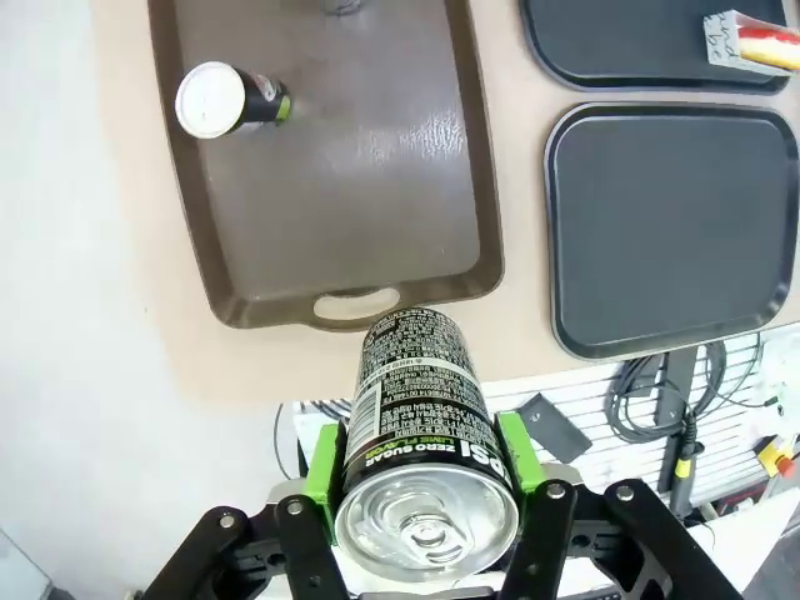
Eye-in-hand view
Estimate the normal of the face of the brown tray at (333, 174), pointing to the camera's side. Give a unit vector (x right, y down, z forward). x=-0.01, y=0.38, z=-0.93
